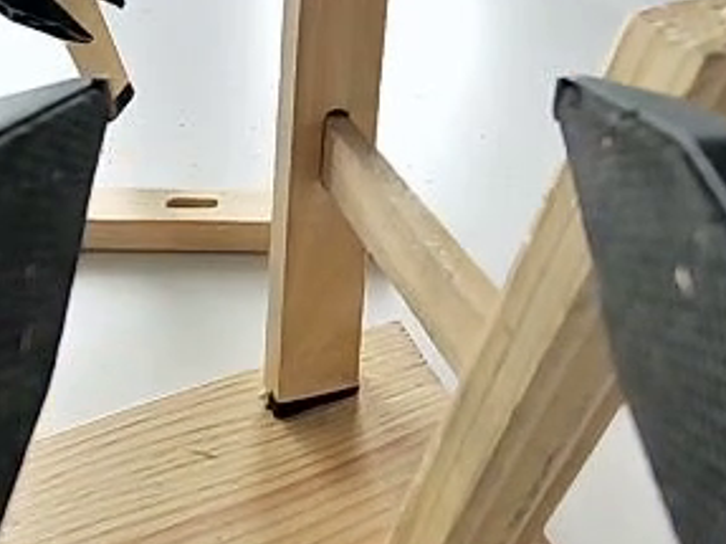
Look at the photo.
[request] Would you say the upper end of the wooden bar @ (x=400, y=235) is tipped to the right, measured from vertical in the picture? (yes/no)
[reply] no
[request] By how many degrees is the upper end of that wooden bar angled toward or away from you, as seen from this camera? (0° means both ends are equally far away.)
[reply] away by 44°
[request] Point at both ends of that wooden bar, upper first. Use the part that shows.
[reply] (x=319, y=127) and (x=488, y=352)
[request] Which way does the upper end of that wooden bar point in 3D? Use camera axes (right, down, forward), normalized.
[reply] (-0.41, -0.61, 0.67)
